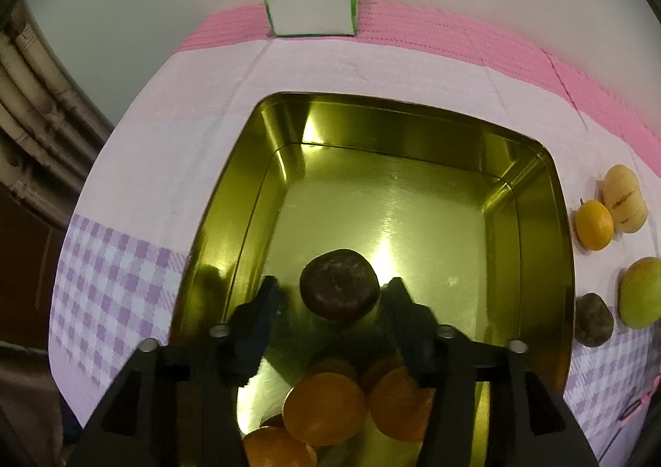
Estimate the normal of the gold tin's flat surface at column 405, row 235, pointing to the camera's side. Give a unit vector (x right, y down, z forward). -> [-0.05, -0.31, -0.95]
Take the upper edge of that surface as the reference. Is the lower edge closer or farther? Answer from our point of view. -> closer
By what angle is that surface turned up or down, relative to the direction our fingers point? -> up by 37°
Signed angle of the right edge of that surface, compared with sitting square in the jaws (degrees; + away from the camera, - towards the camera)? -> -3
